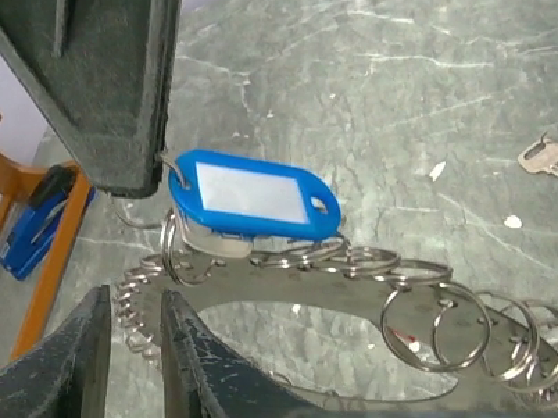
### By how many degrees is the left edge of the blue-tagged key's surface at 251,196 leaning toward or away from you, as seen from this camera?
25 degrees toward me

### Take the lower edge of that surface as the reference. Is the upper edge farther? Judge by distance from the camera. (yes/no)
yes

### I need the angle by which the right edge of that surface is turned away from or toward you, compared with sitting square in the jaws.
13 degrees away from me

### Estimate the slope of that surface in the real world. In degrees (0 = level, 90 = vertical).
50 degrees

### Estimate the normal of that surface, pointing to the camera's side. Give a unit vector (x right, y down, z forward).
[0.41, -0.46, -0.79]

